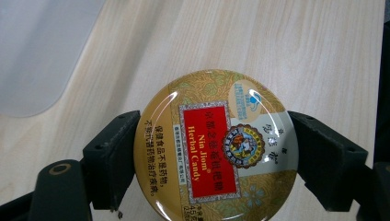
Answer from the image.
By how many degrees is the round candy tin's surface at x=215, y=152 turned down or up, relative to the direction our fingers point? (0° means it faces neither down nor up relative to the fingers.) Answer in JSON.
{"direction": "up", "degrees": 24}
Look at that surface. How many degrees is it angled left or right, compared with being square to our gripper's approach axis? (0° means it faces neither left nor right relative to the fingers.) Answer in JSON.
{"direction": "right", "degrees": 1}
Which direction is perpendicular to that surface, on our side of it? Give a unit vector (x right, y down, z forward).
x=0.01, y=-0.11, z=-0.99
